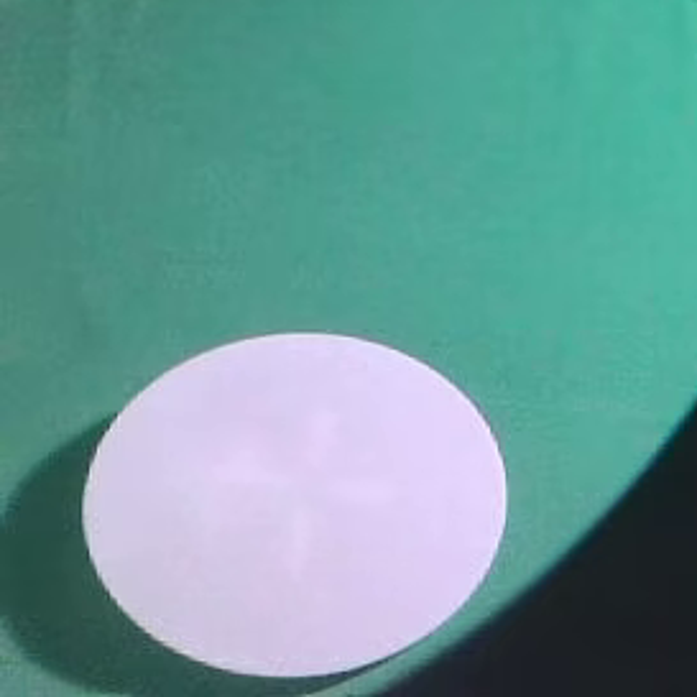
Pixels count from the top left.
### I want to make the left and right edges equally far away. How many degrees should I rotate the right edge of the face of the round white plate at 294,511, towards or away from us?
turn it 7 degrees towards us

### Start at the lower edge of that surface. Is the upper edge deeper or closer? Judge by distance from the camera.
deeper

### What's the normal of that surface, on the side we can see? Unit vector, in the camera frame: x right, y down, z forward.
x=0.13, y=-0.66, z=-0.74

